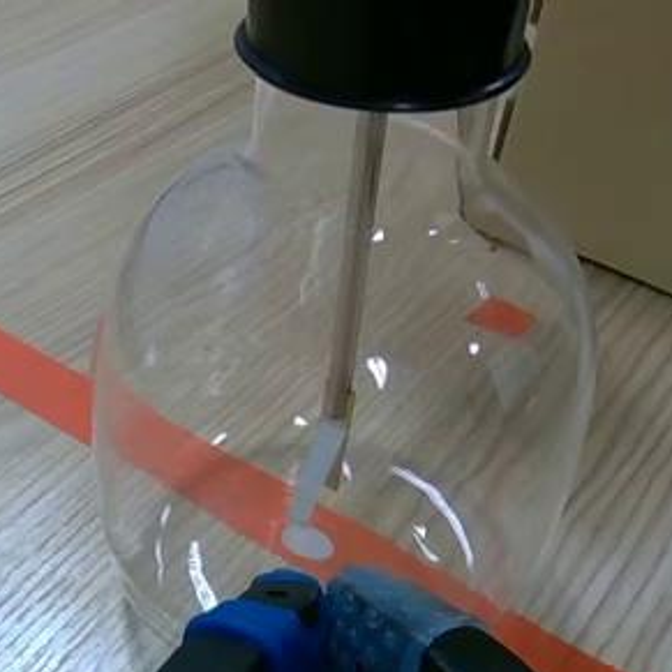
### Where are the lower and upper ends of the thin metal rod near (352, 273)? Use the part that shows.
(334, 419) and (372, 113)

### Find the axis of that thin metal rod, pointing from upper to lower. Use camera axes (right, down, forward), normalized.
[-0.10, 0.91, 0.41]

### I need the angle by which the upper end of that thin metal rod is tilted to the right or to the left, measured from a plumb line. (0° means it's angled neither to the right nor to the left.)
To the left by 1°

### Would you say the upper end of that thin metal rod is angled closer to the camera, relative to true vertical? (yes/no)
No

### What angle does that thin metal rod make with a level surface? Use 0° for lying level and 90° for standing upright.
78°

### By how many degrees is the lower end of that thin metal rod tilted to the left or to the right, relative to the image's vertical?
To the left by 7°

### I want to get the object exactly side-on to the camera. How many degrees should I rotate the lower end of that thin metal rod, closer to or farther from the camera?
Turn it closer to the camera by 21°

